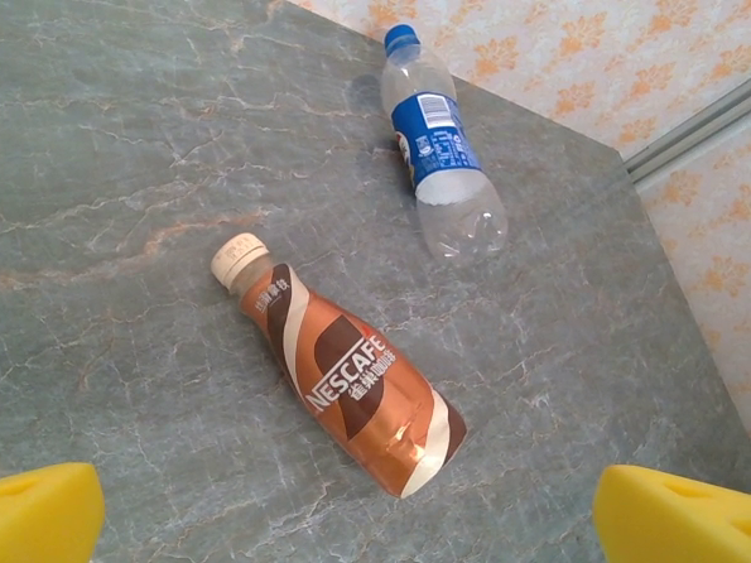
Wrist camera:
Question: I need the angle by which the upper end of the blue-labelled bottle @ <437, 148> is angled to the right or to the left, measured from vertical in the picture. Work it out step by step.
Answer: Ends: upper <395, 26>; lower <476, 258>
Result: left by 19 deg

